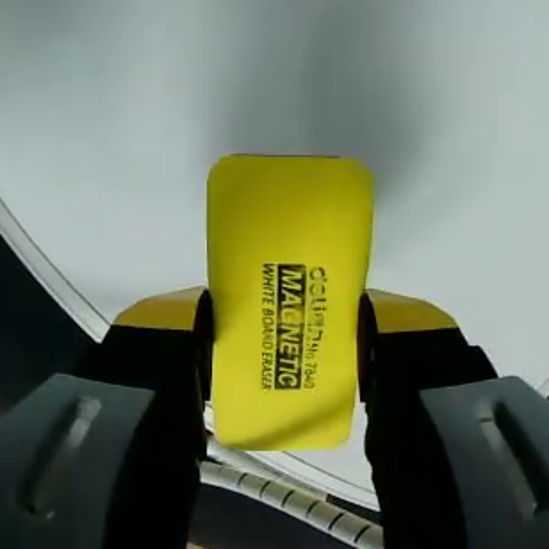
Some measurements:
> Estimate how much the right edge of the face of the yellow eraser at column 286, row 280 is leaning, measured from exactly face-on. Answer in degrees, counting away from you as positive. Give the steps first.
Normal (right, down, forward): (0.02, 0.22, -0.98)
Result: 3
